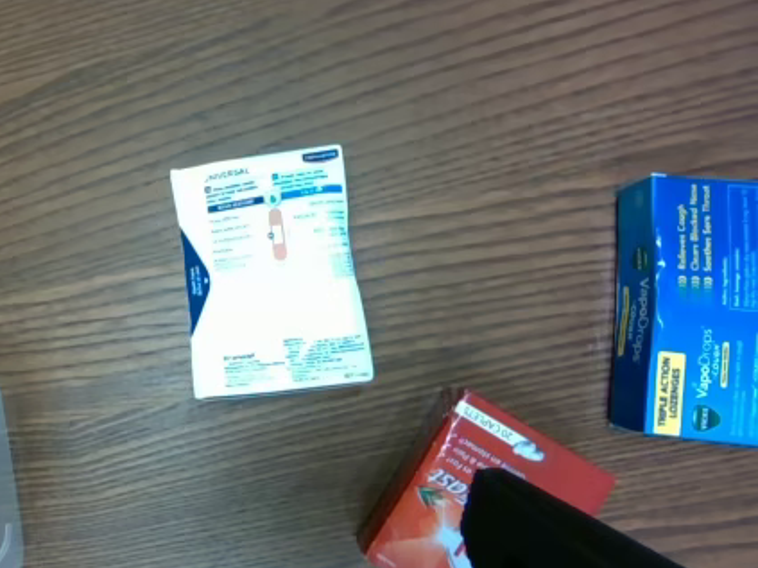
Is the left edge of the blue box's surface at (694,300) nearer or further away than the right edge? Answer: Nearer.
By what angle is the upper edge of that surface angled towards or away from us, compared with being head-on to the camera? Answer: 7 degrees away.
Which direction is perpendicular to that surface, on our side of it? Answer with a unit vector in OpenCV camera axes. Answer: [0.16, -0.12, -0.98]
